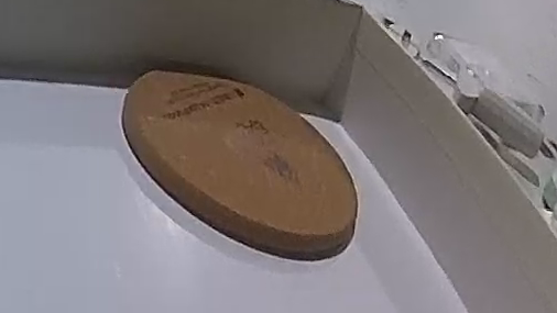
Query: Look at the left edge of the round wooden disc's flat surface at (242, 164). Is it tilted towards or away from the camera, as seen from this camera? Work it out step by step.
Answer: Normal (right, down, forward): (0.45, -0.76, -0.47)
Result: Towards
